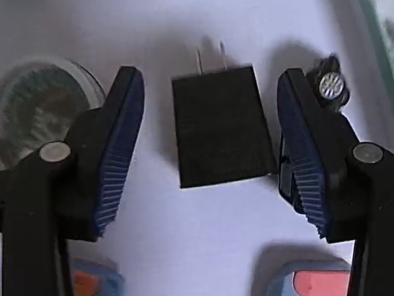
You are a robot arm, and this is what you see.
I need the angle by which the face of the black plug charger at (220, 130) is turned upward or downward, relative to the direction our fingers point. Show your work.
Normal (right, down, forward): [-0.18, -0.05, -0.98]
Fingers: [0.02, -0.64, 0.77]
Result: 43° up
